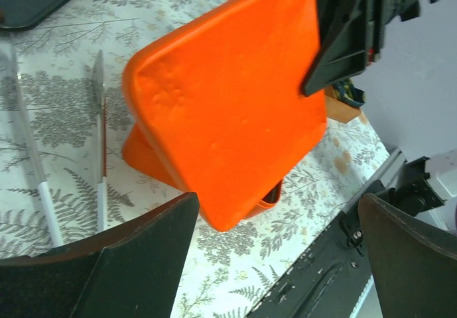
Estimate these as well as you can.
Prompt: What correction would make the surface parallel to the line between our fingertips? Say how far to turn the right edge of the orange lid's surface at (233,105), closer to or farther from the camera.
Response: turn it 48 degrees closer to the camera

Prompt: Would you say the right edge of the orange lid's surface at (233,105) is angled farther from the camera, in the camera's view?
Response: yes

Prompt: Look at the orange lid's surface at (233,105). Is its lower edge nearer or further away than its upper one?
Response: further away

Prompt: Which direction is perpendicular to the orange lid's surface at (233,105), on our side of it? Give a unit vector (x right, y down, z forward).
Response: x=0.63, y=0.35, z=-0.69

